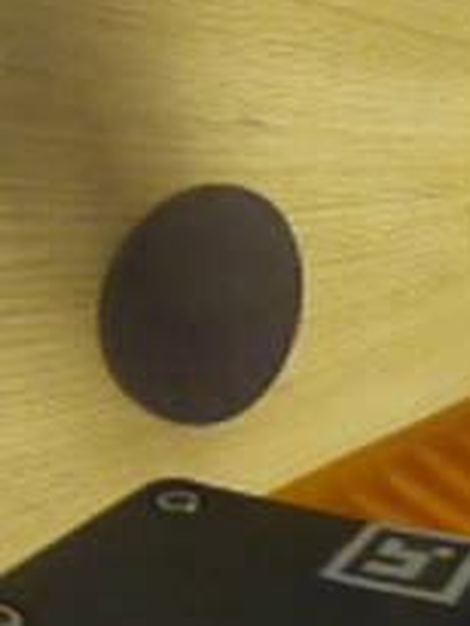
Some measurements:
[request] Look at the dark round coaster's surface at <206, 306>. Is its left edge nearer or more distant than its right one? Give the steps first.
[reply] Normal (right, down, forward): [0.74, 0.28, -0.61]
Result: Nearer.
